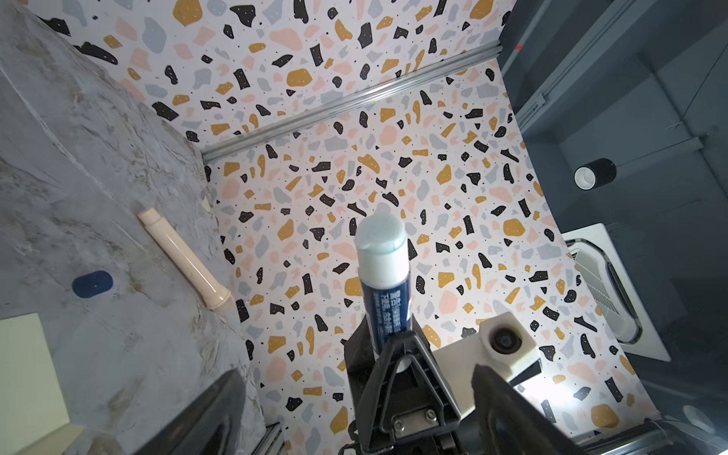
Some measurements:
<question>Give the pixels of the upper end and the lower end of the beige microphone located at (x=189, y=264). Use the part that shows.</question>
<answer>(x=144, y=210) and (x=229, y=311)</answer>
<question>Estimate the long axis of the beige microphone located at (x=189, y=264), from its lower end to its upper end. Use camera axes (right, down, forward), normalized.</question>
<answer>(-0.33, -0.81, -0.48)</answer>
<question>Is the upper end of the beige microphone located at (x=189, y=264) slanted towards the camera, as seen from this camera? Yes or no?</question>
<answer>Yes.</answer>
